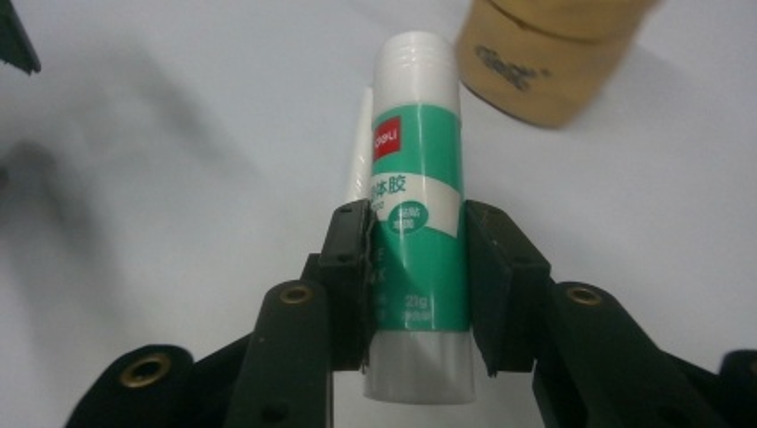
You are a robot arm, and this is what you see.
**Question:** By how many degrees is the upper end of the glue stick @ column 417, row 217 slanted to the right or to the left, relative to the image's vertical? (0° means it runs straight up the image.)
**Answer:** 0°

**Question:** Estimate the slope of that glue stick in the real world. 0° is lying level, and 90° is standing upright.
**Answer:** 8°

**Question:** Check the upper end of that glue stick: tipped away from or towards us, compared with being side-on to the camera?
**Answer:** Away from us

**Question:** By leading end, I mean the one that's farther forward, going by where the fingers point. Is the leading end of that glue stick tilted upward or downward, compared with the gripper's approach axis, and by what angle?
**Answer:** 53° upward

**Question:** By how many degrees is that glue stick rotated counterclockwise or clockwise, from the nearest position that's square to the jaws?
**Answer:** 2° clockwise

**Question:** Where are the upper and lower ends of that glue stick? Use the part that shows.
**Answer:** column 416, row 32 and column 417, row 403

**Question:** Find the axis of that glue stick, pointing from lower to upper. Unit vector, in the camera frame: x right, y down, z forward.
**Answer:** [0.03, -0.95, 0.32]

